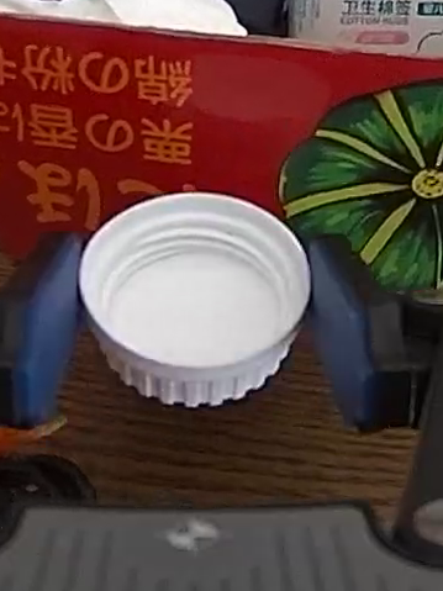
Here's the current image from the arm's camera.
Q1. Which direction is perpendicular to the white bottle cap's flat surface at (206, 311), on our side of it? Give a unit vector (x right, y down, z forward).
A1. x=-0.04, y=-0.60, z=-0.80

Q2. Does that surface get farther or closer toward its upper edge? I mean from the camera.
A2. Farther.

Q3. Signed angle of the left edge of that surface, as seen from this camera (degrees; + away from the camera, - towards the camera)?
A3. 3

